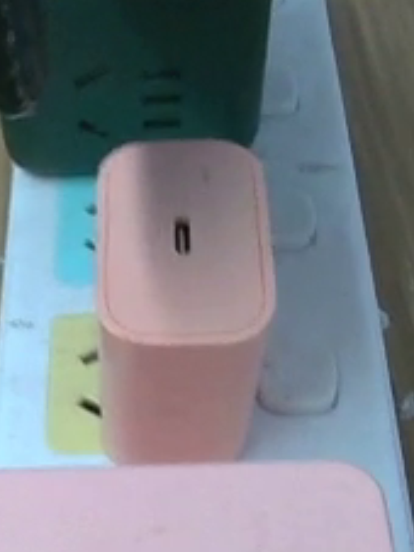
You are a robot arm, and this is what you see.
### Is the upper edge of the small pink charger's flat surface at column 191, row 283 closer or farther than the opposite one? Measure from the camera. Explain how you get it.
Normal (right, down, forward): [0.05, -0.63, -0.77]
Result: farther

